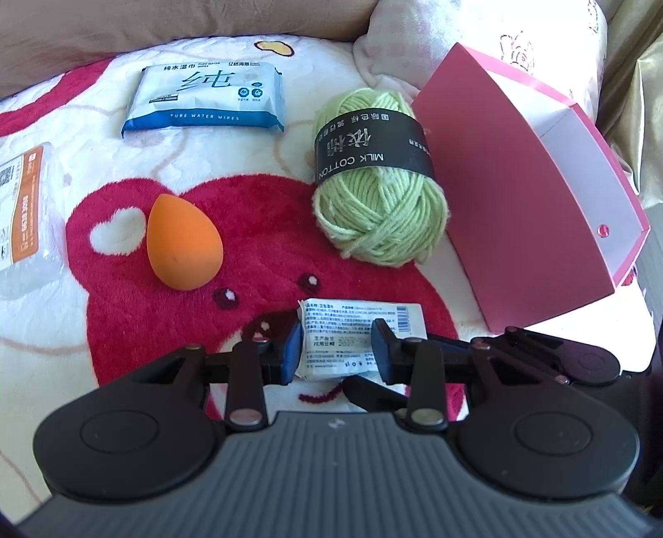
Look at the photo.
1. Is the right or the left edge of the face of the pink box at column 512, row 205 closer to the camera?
the right edge
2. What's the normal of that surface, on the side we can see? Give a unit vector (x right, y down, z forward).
[-0.90, 0.22, -0.38]
